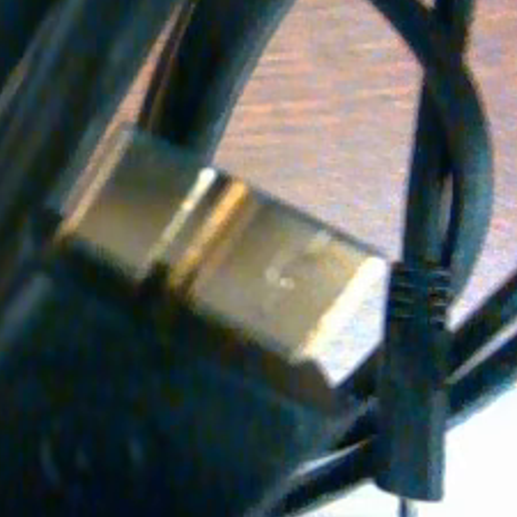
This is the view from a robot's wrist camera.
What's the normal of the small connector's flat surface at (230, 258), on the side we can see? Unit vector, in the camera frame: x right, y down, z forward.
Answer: [0.31, -0.02, -0.95]
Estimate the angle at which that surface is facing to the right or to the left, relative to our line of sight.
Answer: 16 degrees to the right.
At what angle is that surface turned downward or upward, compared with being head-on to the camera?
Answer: 1 degree upward.
